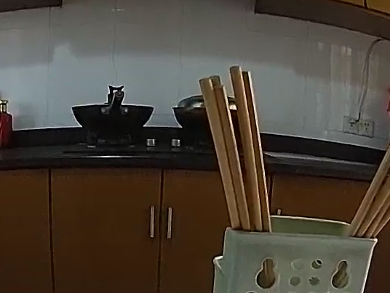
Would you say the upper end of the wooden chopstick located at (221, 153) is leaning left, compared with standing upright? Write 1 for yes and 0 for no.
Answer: 1
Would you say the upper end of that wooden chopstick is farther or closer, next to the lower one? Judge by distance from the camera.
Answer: closer
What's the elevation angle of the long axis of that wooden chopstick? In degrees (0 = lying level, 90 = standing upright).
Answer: 60°
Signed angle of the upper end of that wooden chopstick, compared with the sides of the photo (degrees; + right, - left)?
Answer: -12
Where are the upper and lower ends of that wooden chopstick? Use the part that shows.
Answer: (204, 77) and (236, 229)
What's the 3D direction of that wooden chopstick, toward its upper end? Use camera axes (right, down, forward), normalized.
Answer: [-0.21, -0.87, -0.45]
